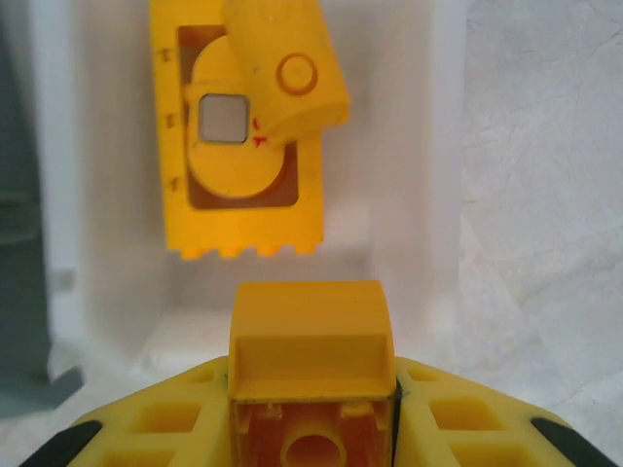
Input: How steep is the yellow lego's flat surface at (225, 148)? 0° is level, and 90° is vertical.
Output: 0°.
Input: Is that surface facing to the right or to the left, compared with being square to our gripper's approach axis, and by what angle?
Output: To the right by 3°.
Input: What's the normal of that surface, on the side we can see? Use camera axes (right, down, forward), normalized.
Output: x=0.05, y=0.11, z=-0.99
